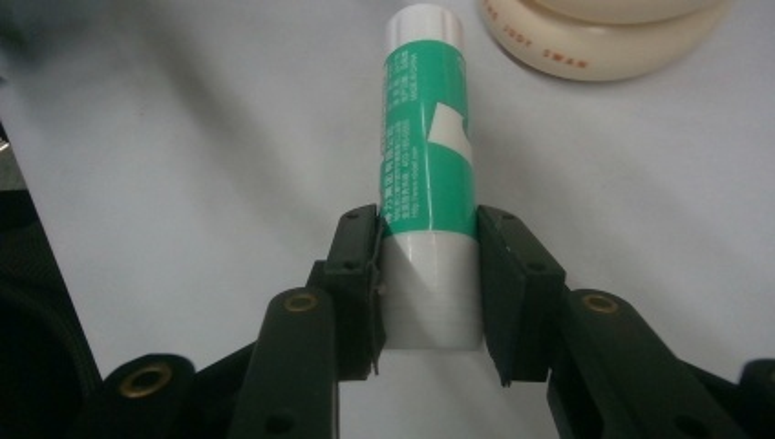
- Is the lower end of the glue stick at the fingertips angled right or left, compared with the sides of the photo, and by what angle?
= right by 3°
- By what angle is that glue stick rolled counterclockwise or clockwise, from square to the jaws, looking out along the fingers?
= counterclockwise by 1°
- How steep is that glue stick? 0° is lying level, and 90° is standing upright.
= 2°
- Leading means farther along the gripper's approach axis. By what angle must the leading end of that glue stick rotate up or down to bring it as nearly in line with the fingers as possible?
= turn it down by 53°
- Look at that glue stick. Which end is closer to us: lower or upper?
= the lower end
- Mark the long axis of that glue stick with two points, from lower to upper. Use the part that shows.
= (436, 348) and (419, 4)
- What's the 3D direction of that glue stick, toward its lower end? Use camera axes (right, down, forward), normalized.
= x=0.01, y=0.94, z=-0.33
